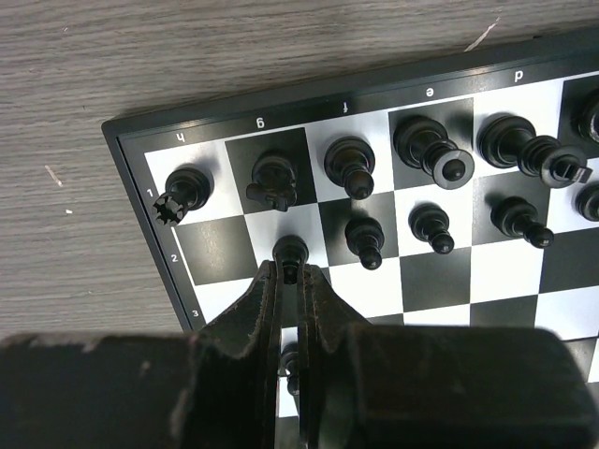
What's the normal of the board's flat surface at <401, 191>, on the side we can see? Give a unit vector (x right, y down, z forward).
(-0.02, 0.43, -0.90)

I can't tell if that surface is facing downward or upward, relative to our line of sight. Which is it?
Down

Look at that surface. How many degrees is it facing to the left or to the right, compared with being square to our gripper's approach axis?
2° left

